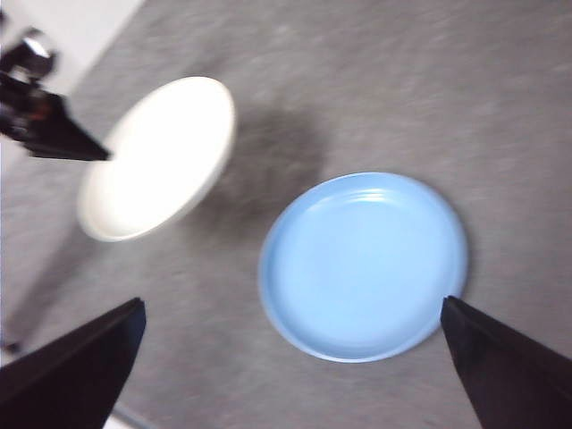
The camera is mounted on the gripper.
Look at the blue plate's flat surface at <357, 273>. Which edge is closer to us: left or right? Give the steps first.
Normal (right, down, forward): x=-0.32, y=-0.46, z=-0.83
Result: The right edge
